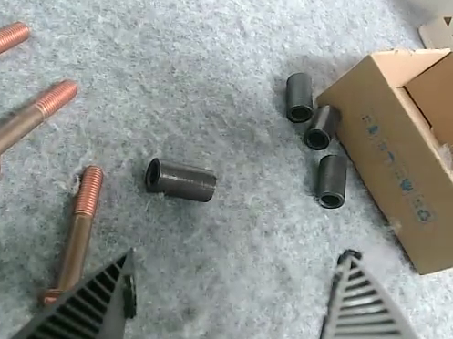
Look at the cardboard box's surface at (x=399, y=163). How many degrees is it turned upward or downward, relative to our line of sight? Down by 9°.
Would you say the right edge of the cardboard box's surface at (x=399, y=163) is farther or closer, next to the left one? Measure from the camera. Closer.
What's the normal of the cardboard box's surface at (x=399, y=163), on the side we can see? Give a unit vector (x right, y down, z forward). x=-0.71, y=0.16, z=-0.69
